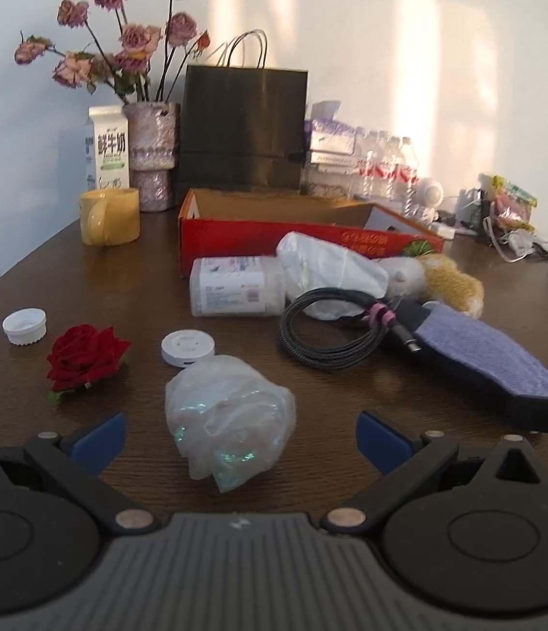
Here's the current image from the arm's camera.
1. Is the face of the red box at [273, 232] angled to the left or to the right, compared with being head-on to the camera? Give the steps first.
Normal (right, down, forward): x=0.16, y=0.50, z=-0.85
Result: Right
